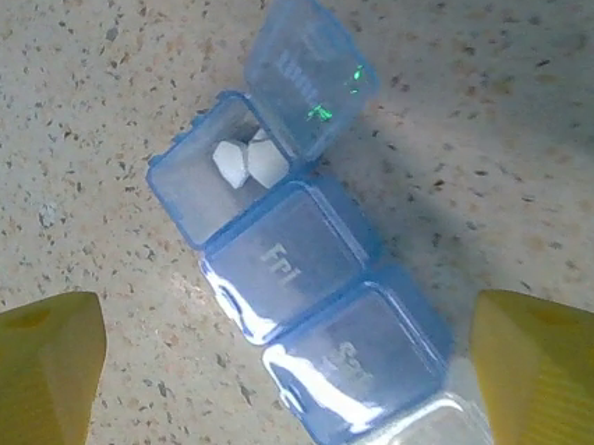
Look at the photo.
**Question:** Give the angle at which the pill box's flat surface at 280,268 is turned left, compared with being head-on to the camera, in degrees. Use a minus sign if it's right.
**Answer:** 22

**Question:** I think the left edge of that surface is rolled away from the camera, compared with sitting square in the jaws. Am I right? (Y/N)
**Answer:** Y

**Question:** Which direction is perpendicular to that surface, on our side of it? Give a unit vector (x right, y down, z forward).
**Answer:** x=-0.34, y=0.22, z=-0.92

